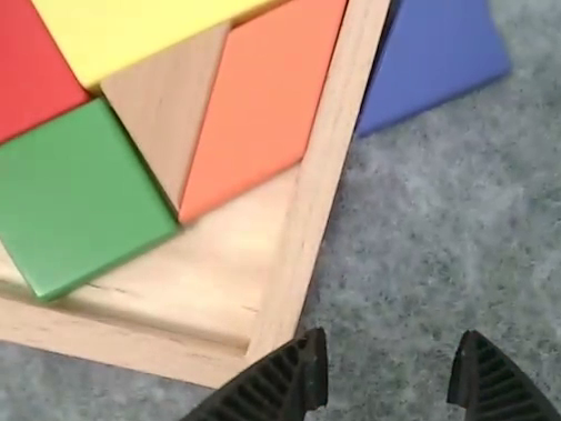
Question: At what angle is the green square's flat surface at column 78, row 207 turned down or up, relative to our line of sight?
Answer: 4° up

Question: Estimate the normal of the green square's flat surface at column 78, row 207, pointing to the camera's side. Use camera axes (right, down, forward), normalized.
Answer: (0.04, -0.07, -1.00)

